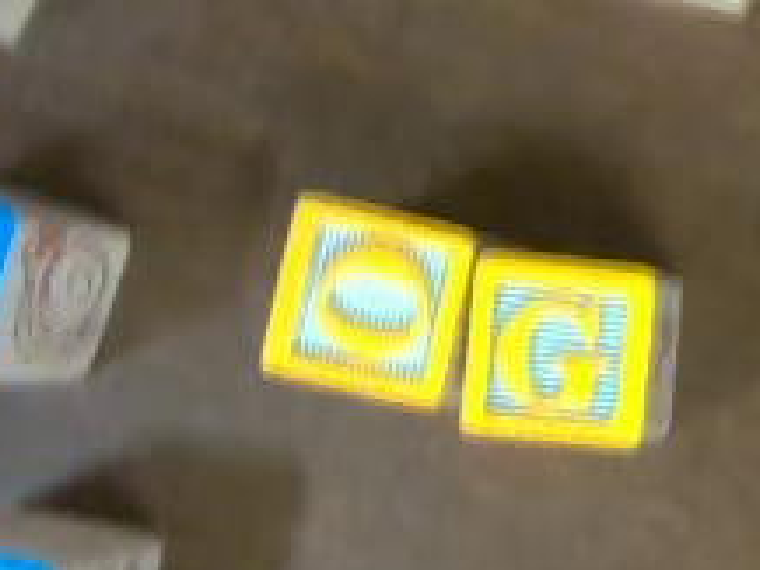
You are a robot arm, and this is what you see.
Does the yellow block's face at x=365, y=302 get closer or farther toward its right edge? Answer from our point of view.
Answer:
Closer.
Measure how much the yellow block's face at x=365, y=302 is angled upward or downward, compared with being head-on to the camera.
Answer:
Upward by 5°.
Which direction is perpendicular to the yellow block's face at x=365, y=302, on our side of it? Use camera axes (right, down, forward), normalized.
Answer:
x=-0.40, y=-0.10, z=-0.91
